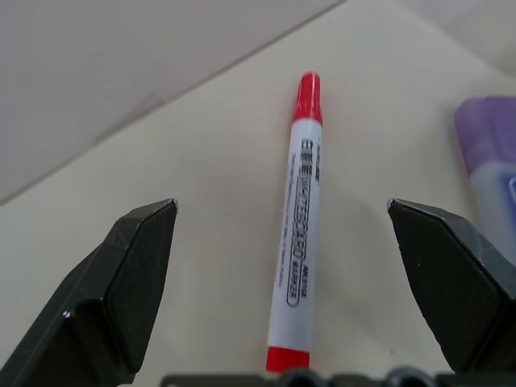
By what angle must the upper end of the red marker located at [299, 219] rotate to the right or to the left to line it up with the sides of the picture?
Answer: turn it to the left by 4°
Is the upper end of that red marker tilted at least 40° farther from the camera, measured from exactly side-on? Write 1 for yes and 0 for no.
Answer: 0
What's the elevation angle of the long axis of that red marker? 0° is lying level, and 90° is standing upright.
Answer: 2°
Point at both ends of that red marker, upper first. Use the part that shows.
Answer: [309, 72] and [288, 375]
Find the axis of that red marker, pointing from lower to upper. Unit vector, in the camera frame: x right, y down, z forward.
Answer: x=0.12, y=-0.89, z=0.43
